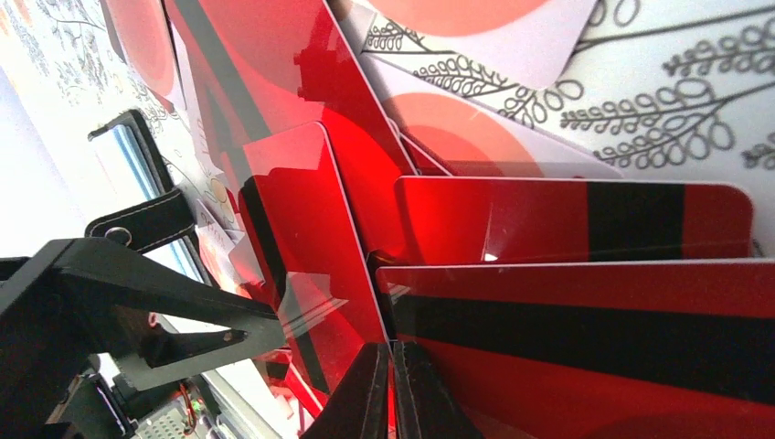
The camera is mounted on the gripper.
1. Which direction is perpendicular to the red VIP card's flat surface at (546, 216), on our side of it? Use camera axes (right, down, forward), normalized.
[-0.66, 0.34, -0.67]
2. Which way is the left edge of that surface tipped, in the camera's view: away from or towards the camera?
Away from the camera
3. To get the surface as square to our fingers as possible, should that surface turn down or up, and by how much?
Turn it 1° up
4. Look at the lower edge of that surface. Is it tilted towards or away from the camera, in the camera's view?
Away from the camera
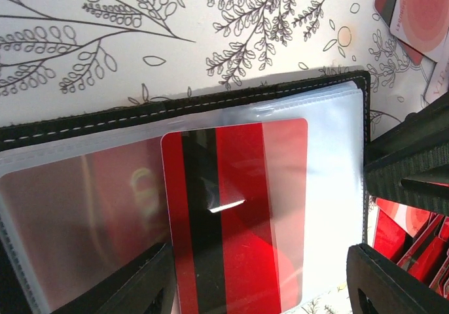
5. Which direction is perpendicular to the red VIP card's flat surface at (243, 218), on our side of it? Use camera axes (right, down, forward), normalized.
[0.40, 0.21, -0.89]
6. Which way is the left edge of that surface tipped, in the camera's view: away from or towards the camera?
Towards the camera
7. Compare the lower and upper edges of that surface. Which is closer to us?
The upper edge
